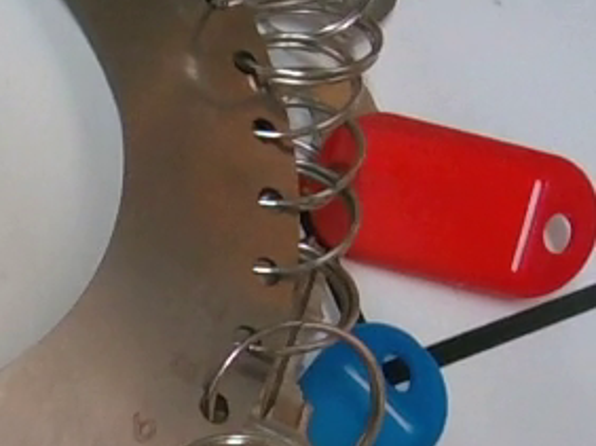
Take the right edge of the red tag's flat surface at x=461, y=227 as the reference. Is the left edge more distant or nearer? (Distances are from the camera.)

Nearer

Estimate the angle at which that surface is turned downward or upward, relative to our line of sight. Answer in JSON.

{"direction": "up", "degrees": 15}

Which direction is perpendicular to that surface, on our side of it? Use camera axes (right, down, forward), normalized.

[0.53, -0.22, -0.82]

